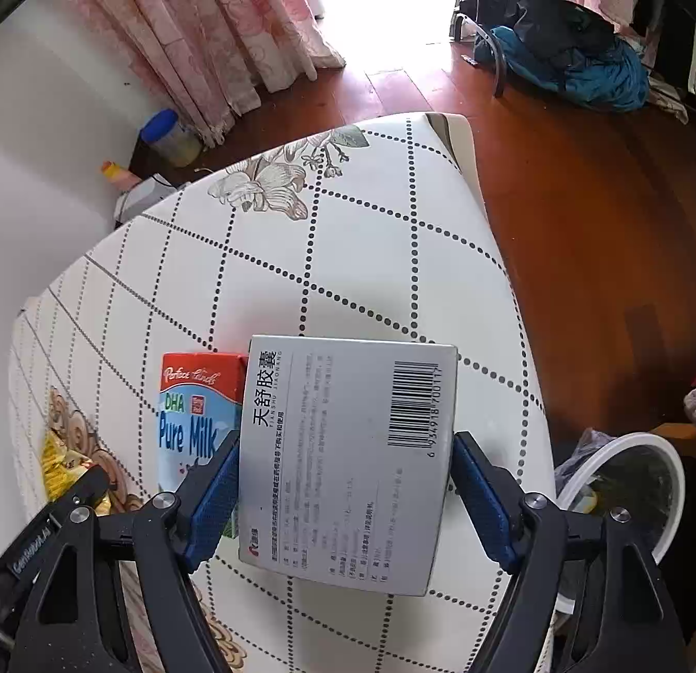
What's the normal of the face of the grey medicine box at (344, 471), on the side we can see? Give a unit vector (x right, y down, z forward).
x=-0.21, y=-0.19, z=-0.96
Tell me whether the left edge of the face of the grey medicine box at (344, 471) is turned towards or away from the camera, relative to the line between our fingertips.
away
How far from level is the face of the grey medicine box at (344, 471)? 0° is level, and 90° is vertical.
1°
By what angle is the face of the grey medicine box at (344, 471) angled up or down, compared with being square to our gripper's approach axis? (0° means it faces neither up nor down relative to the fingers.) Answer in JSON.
{"direction": "up", "degrees": 23}
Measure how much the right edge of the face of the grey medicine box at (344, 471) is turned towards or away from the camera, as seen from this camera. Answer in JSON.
{"direction": "towards", "degrees": 13}
